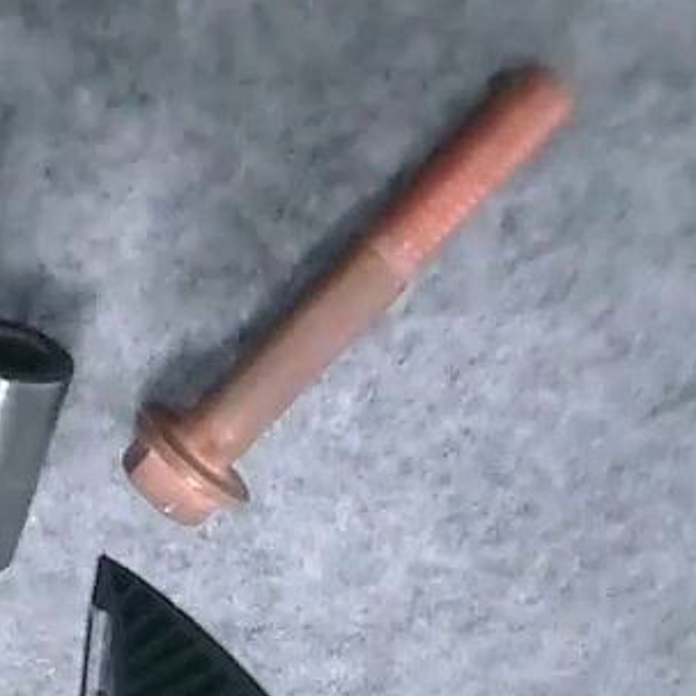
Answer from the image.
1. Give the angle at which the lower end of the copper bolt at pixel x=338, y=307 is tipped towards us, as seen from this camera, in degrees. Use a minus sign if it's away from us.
-1
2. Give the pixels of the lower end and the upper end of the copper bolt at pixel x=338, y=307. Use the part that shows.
x=153, y=504 and x=555, y=76
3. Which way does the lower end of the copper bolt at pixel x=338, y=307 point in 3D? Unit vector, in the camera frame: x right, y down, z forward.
(-0.67, 0.74, 0.03)
